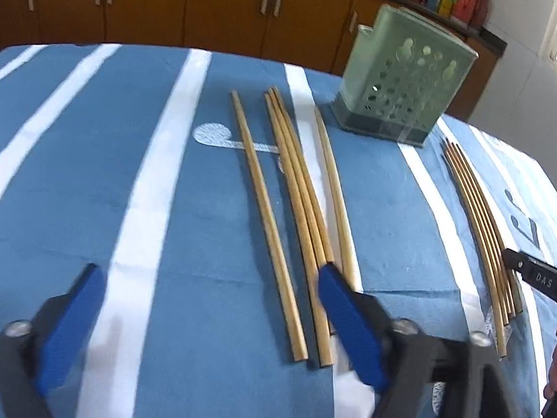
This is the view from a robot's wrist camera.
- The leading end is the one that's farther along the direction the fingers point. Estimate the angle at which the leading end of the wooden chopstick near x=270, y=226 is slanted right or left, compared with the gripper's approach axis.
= 6 degrees left
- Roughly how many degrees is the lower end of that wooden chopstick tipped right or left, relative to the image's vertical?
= 14 degrees right
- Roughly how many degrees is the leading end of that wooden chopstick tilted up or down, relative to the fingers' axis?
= 32 degrees up
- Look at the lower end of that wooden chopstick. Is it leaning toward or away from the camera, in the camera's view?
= Toward
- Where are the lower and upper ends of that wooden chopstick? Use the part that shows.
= x=300, y=361 and x=232, y=91
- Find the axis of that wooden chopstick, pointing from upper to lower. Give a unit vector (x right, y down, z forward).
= (0.23, 0.78, -0.58)
